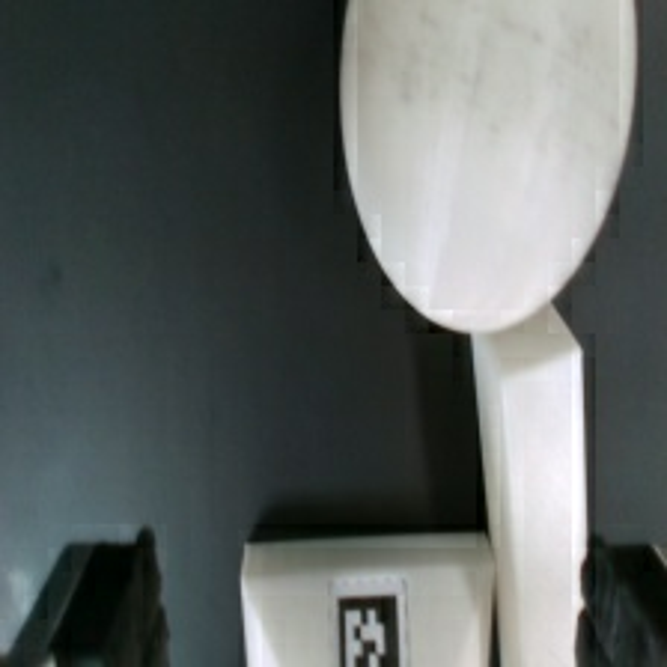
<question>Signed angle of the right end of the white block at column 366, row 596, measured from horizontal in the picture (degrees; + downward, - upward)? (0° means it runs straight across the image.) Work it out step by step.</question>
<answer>Ends: right column 494, row 591; left column 242, row 603
Result: -3</answer>
